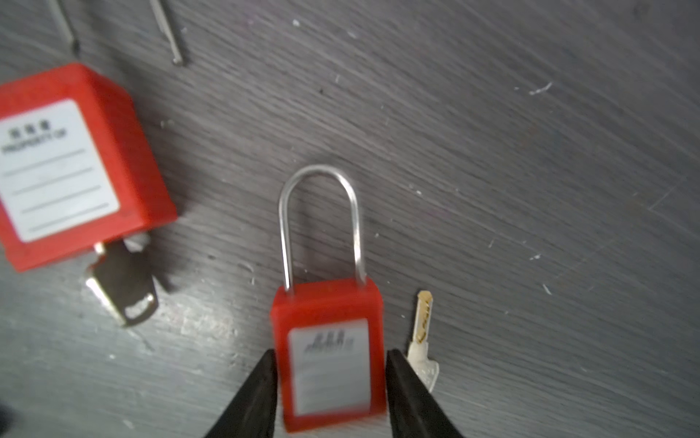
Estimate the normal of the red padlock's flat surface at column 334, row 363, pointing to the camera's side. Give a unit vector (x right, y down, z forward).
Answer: (0.19, 0.06, -0.98)
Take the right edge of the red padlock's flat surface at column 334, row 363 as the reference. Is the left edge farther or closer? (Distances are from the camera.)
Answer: Closer
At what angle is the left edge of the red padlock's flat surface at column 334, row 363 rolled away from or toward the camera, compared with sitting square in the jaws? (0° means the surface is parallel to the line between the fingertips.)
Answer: 7 degrees toward the camera
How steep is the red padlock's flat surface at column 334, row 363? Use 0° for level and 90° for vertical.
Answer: 3 degrees
